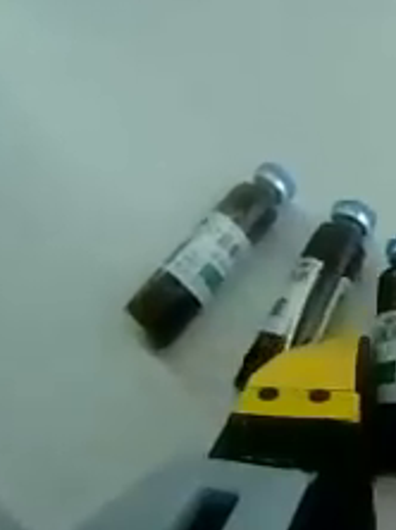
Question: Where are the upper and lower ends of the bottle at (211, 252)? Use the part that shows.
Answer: (285, 170) and (140, 333)

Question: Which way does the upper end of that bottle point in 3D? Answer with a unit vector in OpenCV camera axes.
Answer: (0.66, -0.73, 0.19)

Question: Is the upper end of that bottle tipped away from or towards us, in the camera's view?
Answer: Away.

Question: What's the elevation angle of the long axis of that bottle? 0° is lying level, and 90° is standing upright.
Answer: 0 degrees.

